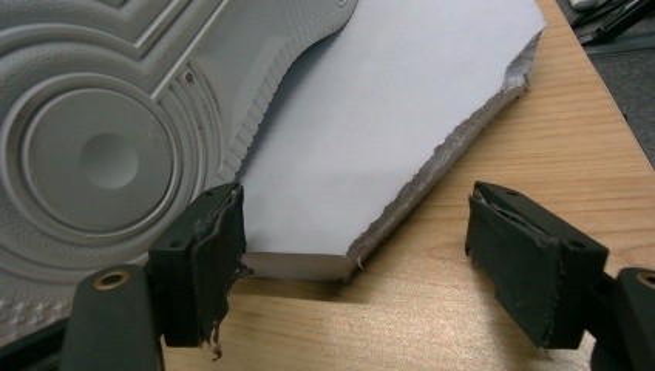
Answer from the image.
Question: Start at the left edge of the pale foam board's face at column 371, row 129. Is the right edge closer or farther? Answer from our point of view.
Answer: Closer

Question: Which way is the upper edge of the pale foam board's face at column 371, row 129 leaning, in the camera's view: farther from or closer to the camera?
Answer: Farther from the camera

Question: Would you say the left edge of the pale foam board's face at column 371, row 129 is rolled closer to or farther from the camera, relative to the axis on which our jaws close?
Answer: Farther from the camera

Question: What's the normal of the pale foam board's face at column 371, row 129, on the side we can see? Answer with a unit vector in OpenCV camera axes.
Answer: (-0.28, -0.62, -0.73)

